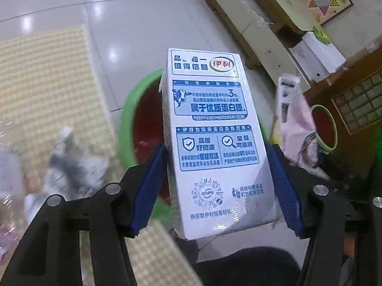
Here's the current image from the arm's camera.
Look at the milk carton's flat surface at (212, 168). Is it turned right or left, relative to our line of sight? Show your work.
Normal (right, down, forward): [0.13, -0.13, -0.98]
Result: right
